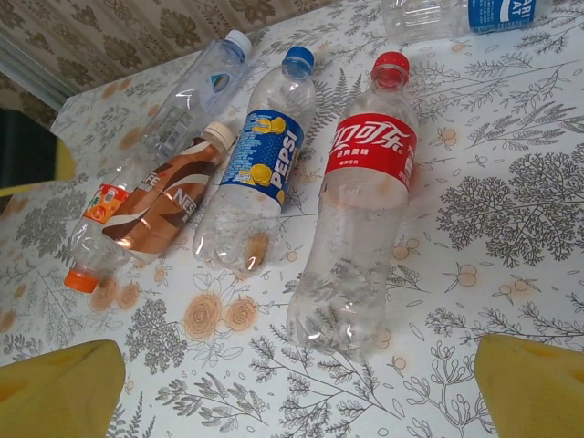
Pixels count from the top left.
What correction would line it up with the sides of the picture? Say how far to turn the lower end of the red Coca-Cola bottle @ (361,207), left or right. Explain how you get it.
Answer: Ends: lower (328,353); upper (395,52)
Result: Turn it right by 13°.
